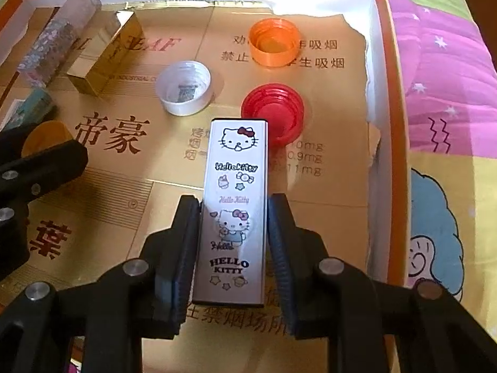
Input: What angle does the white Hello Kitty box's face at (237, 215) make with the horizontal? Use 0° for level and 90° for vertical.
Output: 5°
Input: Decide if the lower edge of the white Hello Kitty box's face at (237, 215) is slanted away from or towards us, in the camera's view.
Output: Towards us
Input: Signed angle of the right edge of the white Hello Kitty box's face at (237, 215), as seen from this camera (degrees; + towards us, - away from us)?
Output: 3
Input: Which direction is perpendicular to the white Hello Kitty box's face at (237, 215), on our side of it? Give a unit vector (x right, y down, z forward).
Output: (-0.02, -0.42, -0.91)
